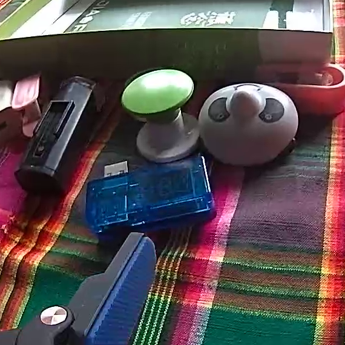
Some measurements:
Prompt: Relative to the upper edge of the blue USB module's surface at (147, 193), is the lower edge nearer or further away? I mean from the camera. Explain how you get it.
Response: Normal (right, down, forward): (-0.24, -0.56, -0.79)
Result: nearer

